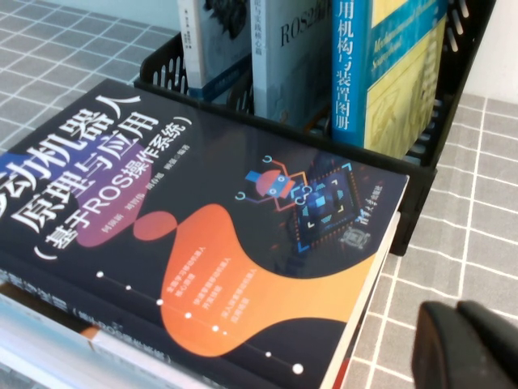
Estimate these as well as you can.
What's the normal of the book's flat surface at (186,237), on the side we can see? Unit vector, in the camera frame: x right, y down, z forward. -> (-0.01, -0.69, -0.72)
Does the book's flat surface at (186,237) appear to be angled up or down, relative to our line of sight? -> Up.
